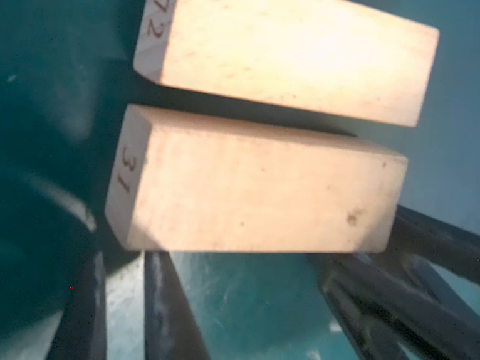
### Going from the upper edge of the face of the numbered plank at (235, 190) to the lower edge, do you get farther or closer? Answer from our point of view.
Farther.

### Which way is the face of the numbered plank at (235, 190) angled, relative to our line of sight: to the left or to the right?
Right.

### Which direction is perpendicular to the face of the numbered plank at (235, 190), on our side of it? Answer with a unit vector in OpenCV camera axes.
x=0.52, y=0.41, z=-0.75

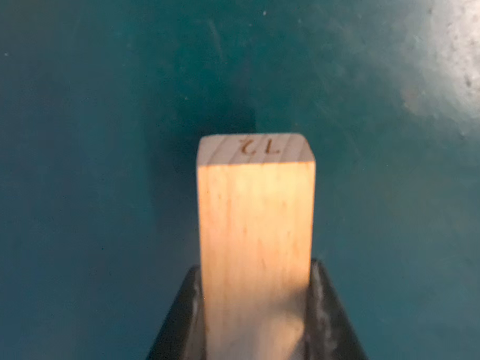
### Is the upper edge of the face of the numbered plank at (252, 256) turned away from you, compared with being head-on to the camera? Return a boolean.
False

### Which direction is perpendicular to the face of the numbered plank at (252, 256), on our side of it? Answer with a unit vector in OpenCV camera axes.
x=-0.02, y=0.47, z=-0.88

